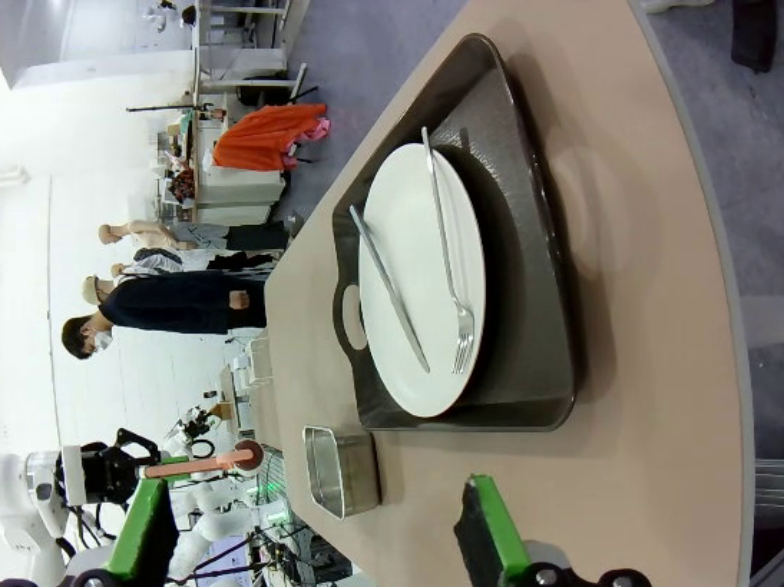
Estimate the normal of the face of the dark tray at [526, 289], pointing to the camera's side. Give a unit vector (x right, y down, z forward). (-0.87, 0.04, -0.50)
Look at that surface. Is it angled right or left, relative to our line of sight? Left.
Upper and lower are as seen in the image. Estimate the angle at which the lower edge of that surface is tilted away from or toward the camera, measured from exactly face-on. 2° away.
